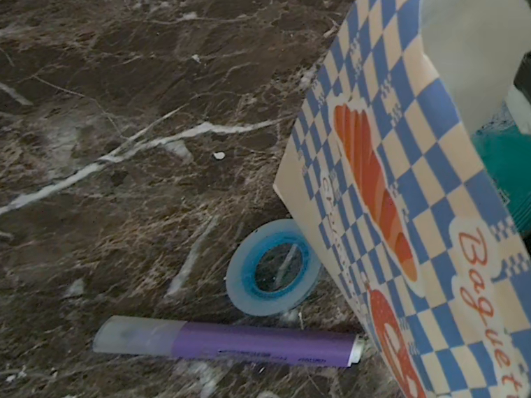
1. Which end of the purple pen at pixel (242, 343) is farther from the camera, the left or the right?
left
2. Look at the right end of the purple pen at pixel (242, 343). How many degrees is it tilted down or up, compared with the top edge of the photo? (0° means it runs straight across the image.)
down by 5 degrees
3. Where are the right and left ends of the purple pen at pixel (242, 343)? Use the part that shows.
(361, 353) and (97, 332)
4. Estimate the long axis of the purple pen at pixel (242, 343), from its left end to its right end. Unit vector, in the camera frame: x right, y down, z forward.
[0.93, 0.26, -0.26]
